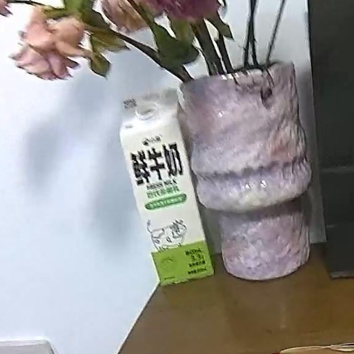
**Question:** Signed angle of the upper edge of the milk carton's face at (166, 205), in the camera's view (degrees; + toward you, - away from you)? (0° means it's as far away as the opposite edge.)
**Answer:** 18

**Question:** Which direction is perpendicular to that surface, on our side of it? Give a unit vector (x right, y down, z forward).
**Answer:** [-0.11, 0.25, -0.96]

